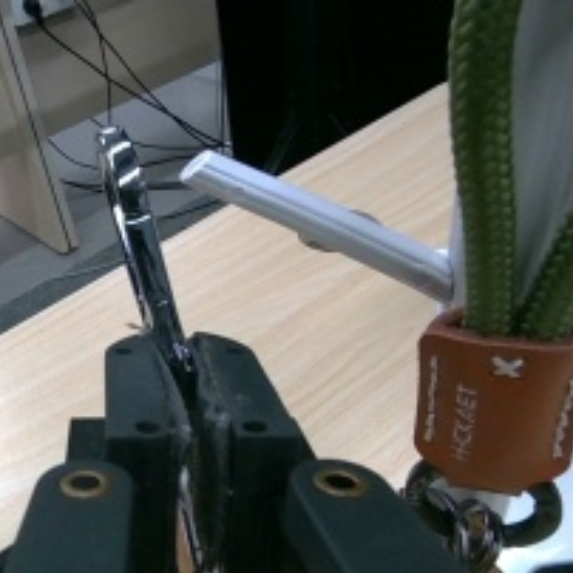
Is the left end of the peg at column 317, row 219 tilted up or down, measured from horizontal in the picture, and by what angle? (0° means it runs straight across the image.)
Up by 24°.
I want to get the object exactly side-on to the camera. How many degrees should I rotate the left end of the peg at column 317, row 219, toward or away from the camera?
Turn it away from the camera by 8°.
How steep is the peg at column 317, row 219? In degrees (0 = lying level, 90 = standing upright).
29°.
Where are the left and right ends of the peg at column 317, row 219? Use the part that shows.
column 186, row 160 and column 459, row 284
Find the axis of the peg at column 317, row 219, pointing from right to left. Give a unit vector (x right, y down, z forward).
[-0.89, -0.43, -0.13]
